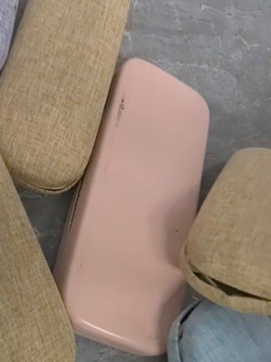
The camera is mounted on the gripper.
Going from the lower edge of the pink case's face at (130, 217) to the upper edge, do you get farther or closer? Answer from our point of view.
Farther

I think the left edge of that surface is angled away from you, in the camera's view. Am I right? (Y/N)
N

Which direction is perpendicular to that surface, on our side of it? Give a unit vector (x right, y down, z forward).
[0.50, -0.34, -0.80]

